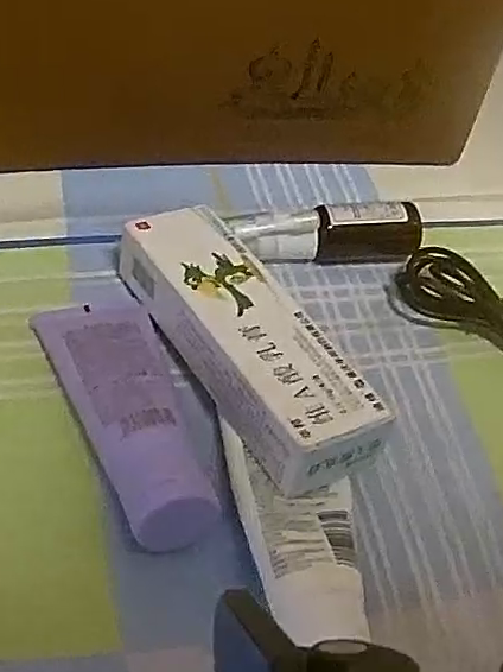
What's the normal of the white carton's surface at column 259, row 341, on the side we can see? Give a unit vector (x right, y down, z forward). x=0.17, y=-0.73, z=-0.66
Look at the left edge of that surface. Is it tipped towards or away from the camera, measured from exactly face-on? Towards
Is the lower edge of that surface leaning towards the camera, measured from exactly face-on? Yes
